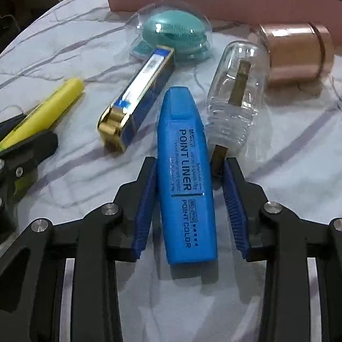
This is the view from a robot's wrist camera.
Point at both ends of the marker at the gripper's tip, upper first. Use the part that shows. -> (178, 85) and (191, 265)
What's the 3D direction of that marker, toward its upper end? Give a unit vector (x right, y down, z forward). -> x=-0.03, y=-0.92, z=0.39
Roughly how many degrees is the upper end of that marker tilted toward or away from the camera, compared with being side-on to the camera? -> away by 26°
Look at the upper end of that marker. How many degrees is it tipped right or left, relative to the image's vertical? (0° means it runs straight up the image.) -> left by 4°
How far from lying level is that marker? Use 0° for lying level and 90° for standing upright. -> 2°
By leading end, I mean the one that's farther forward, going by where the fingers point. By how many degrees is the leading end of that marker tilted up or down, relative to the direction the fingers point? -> up by 36°
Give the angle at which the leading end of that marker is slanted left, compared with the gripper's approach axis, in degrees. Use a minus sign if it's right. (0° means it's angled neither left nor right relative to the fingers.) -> 5
